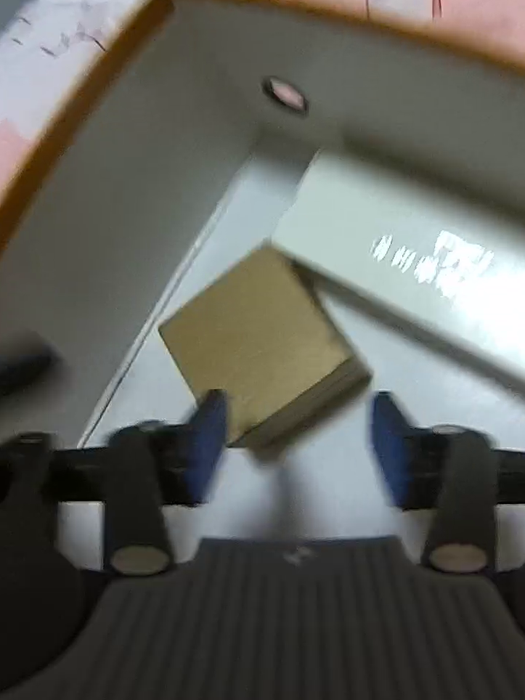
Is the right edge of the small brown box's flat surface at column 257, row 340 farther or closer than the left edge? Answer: Closer.
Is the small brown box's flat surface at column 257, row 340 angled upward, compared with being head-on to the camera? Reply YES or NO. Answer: YES
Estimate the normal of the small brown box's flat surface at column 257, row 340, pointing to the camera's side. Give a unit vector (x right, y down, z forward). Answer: [-0.35, -0.25, -0.90]
